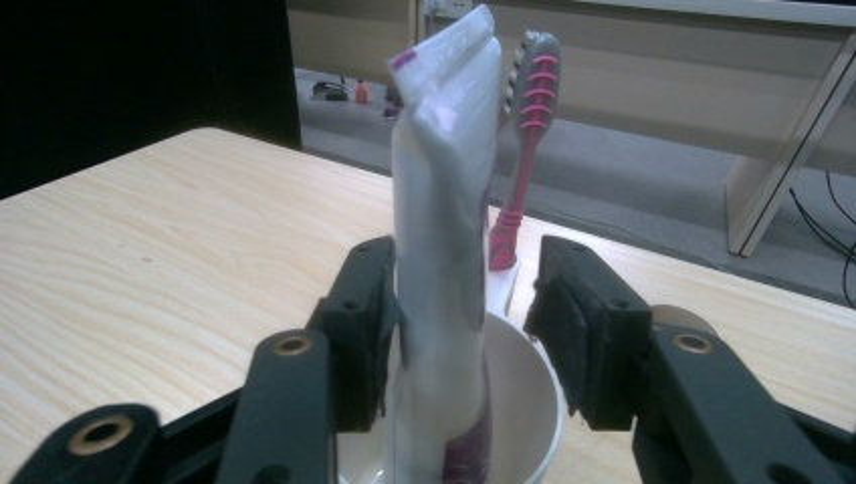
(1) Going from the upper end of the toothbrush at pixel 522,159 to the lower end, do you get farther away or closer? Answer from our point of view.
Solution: Farther away
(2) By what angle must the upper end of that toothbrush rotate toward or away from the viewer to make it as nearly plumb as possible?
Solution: Turn it 5° away from the viewer
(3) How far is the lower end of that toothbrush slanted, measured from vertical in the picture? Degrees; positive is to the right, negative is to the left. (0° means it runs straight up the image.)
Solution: -12
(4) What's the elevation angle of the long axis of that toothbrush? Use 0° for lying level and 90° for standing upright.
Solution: 85°
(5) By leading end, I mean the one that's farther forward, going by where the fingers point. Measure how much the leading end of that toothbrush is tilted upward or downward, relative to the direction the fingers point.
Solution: 66° downward
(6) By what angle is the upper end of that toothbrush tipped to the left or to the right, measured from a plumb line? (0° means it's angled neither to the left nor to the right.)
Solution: 2° to the right
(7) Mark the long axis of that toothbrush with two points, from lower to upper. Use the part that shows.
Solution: 499,272 and 548,32
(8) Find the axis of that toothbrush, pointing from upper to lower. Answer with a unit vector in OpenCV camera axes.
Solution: x=-0.03, y=0.74, z=0.67
